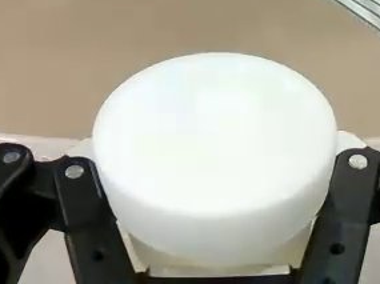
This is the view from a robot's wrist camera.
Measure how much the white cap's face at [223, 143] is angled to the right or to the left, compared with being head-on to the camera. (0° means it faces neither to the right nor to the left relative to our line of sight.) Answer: 7° left.
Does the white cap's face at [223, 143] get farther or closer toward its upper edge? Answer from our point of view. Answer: Farther.
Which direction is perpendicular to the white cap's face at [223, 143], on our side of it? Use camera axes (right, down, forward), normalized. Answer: [-0.12, -0.70, -0.70]
